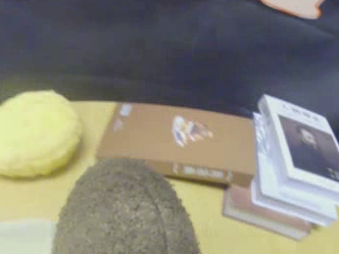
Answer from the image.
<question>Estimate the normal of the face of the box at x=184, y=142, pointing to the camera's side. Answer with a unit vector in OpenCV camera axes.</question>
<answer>x=0.12, y=-0.75, z=-0.65</answer>
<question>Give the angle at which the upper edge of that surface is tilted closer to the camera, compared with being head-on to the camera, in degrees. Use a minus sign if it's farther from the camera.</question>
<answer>-46</answer>
